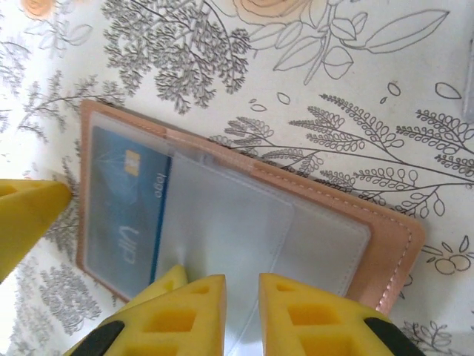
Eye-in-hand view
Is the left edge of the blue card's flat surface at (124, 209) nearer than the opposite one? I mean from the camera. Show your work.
Normal (right, down, forward): [-0.53, 0.16, -0.83]
Result: No
